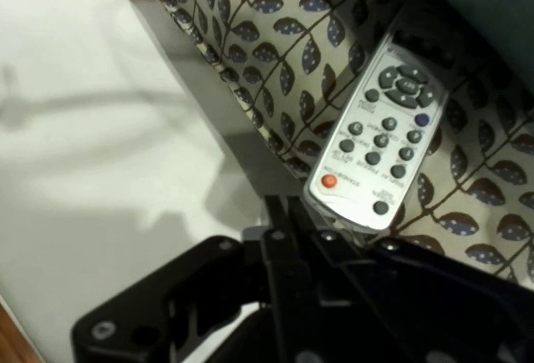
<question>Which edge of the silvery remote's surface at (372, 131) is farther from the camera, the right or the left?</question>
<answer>right</answer>
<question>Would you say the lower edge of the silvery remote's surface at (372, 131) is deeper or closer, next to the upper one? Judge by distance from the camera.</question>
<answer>closer</answer>
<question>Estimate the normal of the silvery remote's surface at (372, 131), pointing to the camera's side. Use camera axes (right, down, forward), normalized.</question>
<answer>x=0.12, y=-0.23, z=-0.97</answer>
